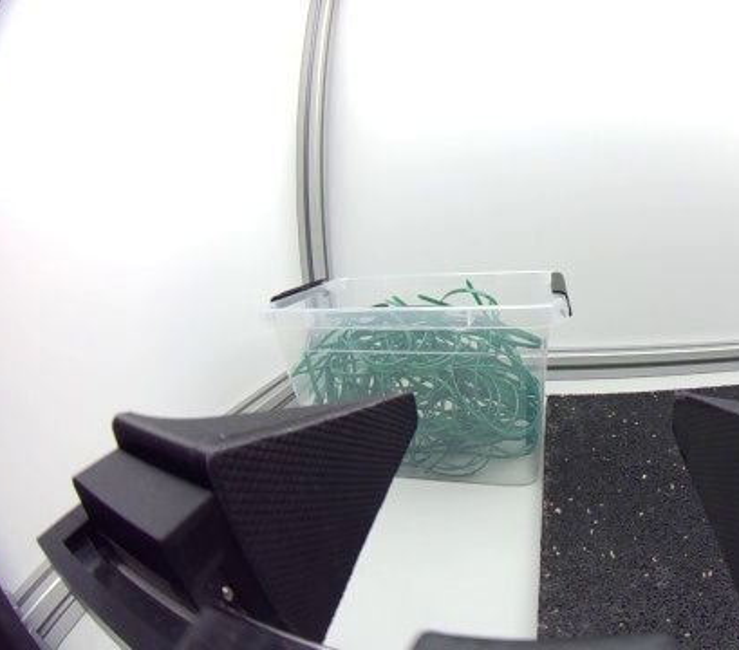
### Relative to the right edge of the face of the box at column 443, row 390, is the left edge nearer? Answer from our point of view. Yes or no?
no

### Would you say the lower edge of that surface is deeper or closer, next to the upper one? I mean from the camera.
deeper

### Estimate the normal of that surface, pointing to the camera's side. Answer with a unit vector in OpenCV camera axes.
x=-0.42, y=0.36, z=-0.83

